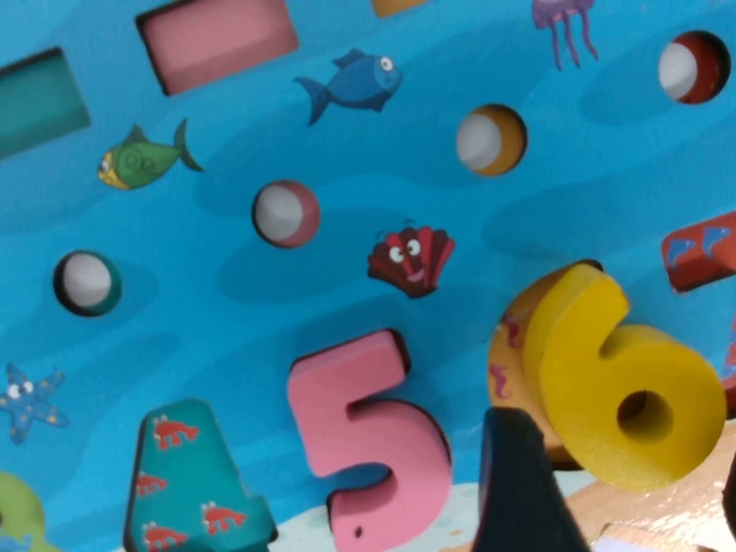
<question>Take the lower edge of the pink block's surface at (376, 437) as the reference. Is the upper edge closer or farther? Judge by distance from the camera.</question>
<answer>Closer.</answer>
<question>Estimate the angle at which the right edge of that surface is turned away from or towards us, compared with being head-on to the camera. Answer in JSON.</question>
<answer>{"direction": "away", "degrees": 6}</answer>
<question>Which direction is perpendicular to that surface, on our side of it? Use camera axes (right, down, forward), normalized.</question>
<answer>[0.08, 0.18, -0.98]</answer>
